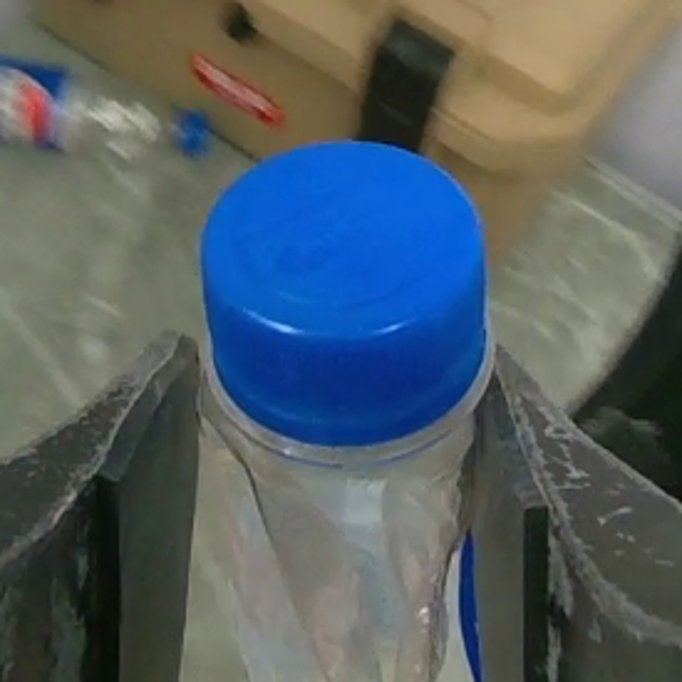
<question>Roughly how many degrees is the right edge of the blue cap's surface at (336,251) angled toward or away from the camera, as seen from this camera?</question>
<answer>Toward the camera by 1 deg</answer>
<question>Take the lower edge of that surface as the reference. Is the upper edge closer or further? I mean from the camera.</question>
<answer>Further</answer>
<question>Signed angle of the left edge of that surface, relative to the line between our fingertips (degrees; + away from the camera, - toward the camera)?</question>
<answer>-1</answer>
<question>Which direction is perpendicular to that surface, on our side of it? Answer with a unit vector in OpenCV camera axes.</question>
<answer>[-0.01, -0.60, -0.80]</answer>
